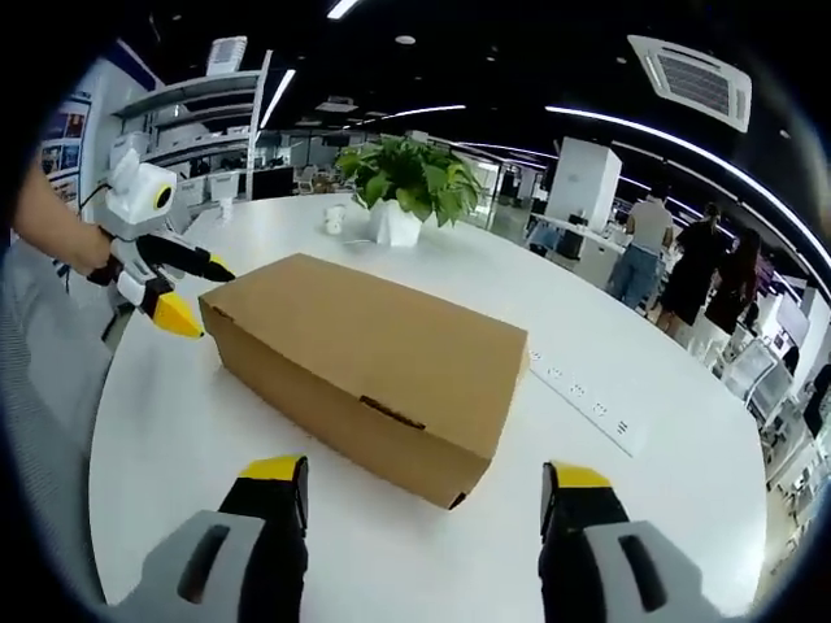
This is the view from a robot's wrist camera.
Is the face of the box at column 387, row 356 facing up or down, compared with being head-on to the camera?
up
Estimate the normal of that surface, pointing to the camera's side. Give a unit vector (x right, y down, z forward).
(0.14, -0.86, -0.49)
